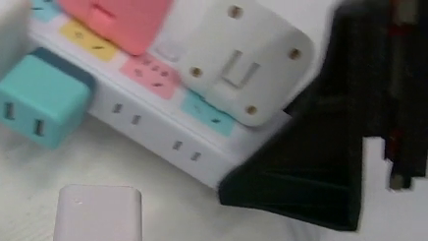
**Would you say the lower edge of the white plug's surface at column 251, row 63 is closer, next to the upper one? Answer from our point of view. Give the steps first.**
Normal (right, down, forward): (-0.08, 0.33, -0.94)
Result: no

